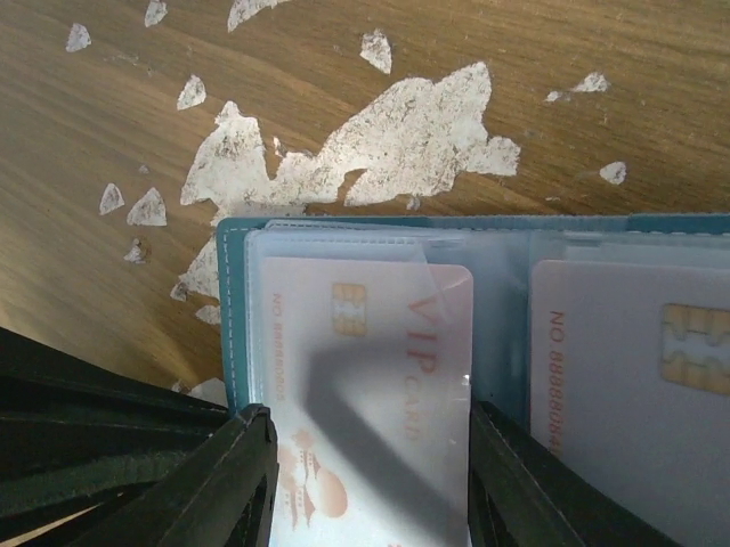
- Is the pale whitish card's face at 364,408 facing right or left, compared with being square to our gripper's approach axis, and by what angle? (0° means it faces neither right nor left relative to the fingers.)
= left by 30 deg
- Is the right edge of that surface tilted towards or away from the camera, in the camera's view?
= towards
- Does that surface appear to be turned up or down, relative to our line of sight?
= down
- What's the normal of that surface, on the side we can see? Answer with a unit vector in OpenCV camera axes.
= (-0.49, 0.11, -0.87)
